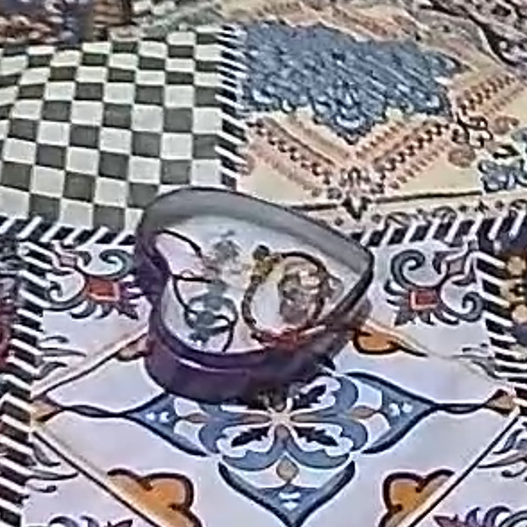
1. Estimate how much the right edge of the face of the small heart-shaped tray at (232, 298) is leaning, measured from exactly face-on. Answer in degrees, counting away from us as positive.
7
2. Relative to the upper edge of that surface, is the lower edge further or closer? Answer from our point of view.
Closer
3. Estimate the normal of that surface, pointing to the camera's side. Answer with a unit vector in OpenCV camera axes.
(0.10, -0.71, -0.70)
